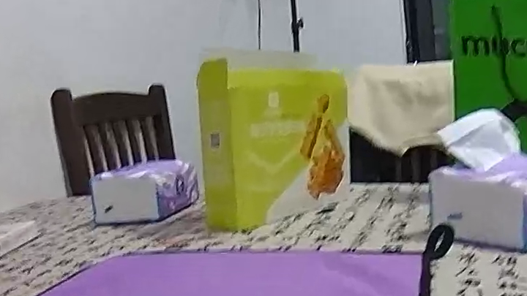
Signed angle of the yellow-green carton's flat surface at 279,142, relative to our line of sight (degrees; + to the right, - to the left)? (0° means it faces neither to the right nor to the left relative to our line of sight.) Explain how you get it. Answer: Normal (right, down, forward): (0.73, 0.03, -0.68)
Result: 49
